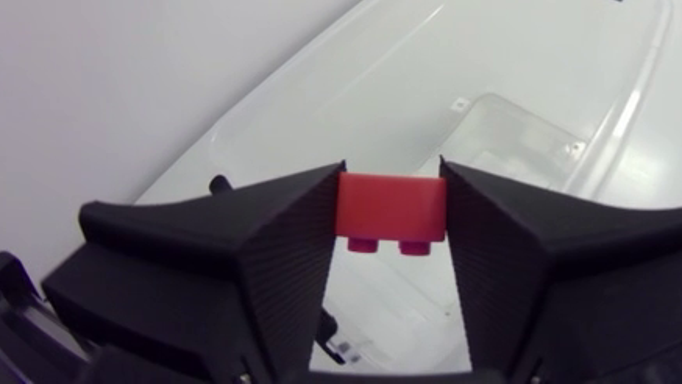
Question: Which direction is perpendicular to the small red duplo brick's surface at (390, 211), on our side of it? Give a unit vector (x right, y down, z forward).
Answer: x=-0.16, y=0.04, z=-0.99

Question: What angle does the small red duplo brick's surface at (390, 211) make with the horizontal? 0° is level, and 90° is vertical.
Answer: 30°

